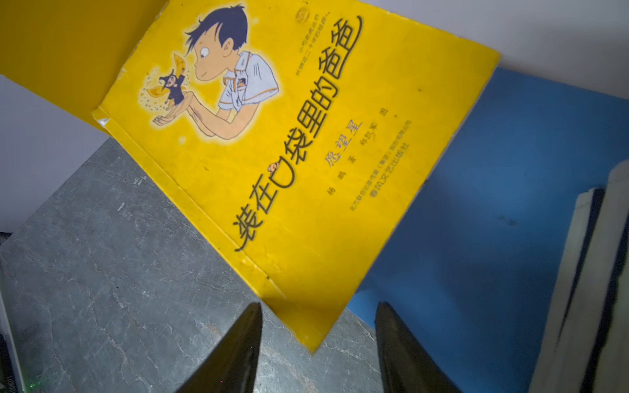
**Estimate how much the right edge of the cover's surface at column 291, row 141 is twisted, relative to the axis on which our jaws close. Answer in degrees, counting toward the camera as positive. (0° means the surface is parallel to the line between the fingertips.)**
17

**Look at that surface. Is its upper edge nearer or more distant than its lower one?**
more distant

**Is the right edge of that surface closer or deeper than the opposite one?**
closer

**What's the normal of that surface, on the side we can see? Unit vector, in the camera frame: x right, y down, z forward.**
x=-0.30, y=-0.19, z=-0.93

